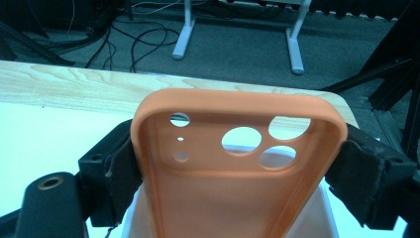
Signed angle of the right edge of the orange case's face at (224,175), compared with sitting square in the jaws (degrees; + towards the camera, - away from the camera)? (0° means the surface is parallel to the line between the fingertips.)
0

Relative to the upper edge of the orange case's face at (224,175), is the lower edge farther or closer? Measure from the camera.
farther

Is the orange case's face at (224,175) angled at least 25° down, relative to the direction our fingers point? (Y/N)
N

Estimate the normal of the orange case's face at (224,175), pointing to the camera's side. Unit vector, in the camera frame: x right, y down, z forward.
(0.01, 0.53, -0.85)

